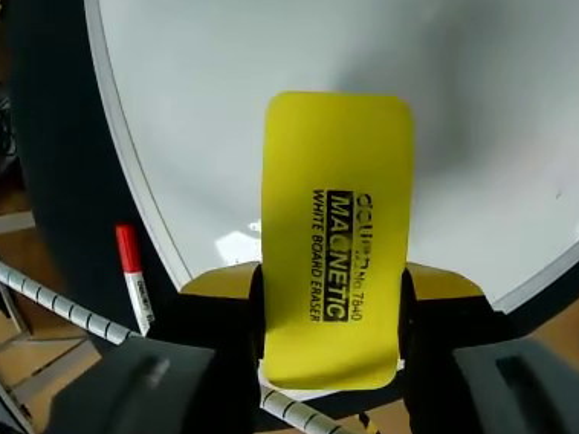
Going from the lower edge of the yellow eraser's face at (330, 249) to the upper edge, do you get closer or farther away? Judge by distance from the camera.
Closer
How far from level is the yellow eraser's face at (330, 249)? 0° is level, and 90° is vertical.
5°
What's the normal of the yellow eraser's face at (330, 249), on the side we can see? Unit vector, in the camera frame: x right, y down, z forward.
(-0.13, 0.14, -0.98)
